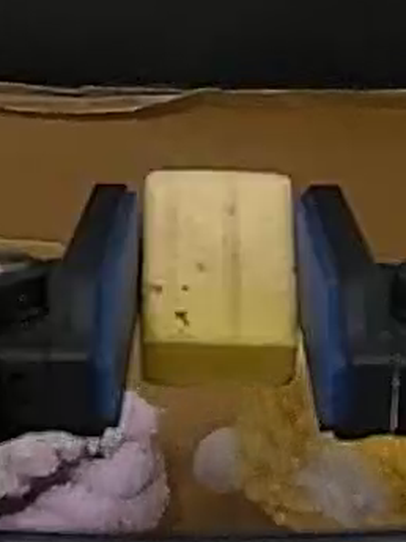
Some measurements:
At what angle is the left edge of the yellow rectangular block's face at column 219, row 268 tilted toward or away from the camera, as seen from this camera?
1 degree toward
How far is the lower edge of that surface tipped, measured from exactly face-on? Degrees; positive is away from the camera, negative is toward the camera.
-27
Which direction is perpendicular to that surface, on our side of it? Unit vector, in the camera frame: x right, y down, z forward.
(0.00, -0.46, -0.89)
